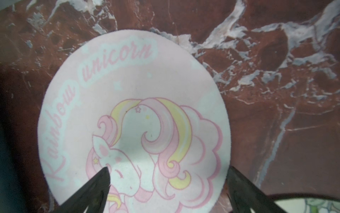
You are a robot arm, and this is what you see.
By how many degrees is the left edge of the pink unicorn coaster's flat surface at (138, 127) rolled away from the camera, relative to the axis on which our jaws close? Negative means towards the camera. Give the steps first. Normal (right, down, forward): x=-0.10, y=0.04, z=-0.99
Line between the fingertips: x=1.00, y=0.01, z=0.02
Result: 7
